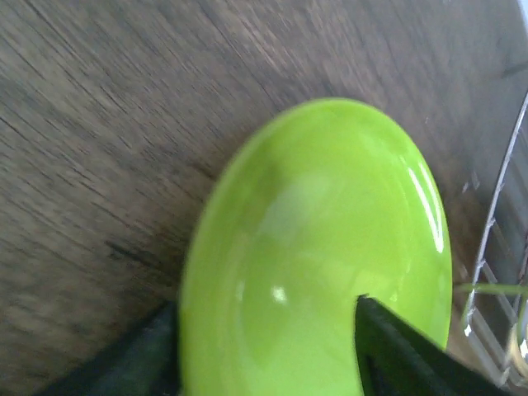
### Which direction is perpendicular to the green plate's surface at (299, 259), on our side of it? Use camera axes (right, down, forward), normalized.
[0.55, -0.04, -0.84]

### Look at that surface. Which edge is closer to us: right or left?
Left

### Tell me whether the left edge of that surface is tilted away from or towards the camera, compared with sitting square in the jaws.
Towards

